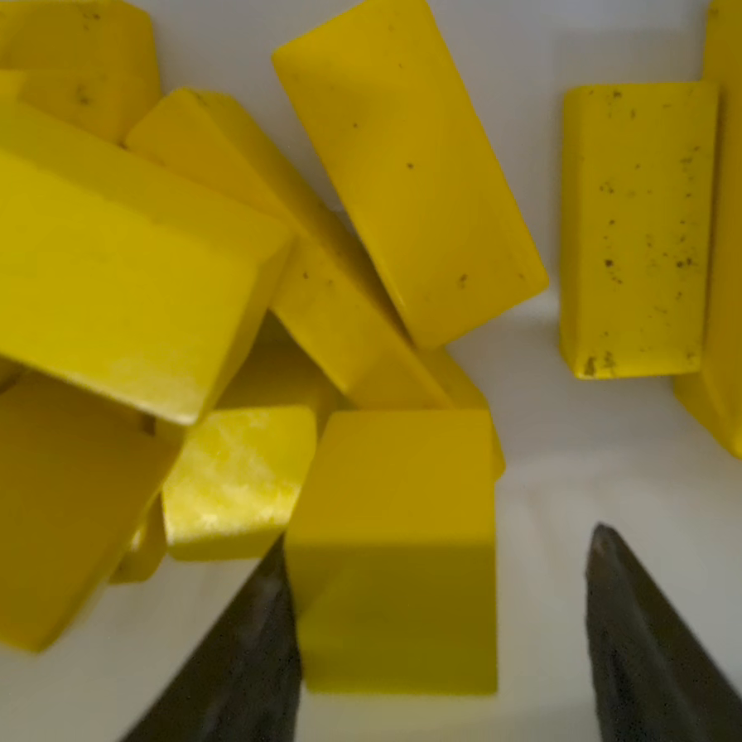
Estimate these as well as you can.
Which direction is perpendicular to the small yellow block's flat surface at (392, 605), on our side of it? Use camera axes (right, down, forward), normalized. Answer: (-0.18, 0.36, -0.91)
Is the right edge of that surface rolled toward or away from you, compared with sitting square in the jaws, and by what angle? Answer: 3° toward
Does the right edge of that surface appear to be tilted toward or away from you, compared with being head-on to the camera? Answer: Toward
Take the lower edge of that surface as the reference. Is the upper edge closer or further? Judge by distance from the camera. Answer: Closer
